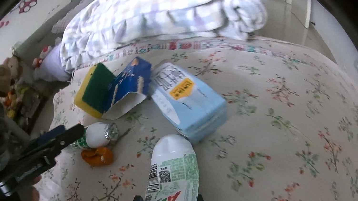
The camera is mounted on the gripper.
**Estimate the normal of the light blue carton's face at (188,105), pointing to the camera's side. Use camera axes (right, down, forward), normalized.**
[-0.43, -0.54, -0.72]

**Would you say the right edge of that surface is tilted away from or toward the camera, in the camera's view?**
Toward the camera

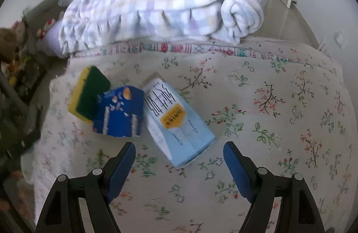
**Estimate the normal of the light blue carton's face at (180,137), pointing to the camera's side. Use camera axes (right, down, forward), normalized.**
[-0.38, -0.37, -0.85]

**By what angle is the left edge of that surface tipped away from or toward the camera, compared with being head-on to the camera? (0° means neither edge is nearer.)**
Away from the camera by 22°

